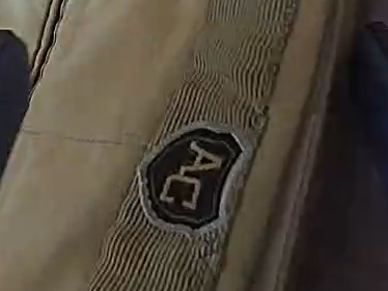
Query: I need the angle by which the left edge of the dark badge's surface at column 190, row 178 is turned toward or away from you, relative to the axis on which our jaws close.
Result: Away from me by 32 degrees
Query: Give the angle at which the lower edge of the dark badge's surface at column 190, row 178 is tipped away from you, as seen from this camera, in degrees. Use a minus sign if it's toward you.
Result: -13
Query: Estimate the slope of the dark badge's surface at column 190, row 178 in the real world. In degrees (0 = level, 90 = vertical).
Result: 11 degrees
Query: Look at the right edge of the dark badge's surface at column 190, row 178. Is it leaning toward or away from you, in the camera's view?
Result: Toward me
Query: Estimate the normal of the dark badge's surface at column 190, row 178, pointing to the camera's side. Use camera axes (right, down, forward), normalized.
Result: (-0.52, -0.24, -0.82)
